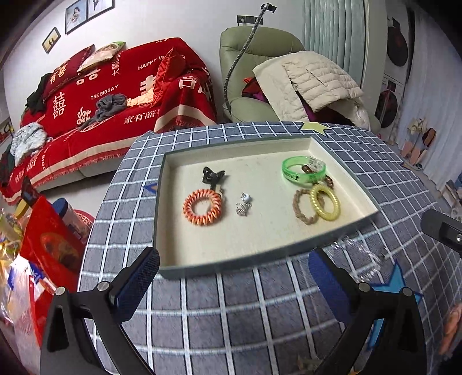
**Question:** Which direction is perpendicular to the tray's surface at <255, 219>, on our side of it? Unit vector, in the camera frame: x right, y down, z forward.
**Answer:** [-0.03, -0.73, -0.68]

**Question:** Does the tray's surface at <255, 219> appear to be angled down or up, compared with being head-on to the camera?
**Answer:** Up

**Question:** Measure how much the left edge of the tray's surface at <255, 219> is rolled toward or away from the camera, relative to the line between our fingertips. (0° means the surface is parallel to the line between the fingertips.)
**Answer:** Away by 2°

